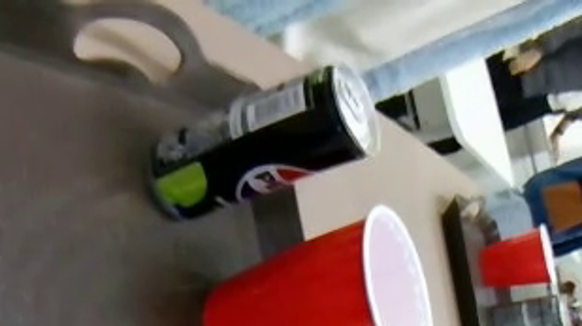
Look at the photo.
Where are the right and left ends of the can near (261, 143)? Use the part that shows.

(372, 101) and (153, 191)

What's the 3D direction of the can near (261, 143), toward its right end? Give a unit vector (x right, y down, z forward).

(0.88, -0.33, -0.34)

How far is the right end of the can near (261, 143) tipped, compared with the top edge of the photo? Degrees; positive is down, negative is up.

-22

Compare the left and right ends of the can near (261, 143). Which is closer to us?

right

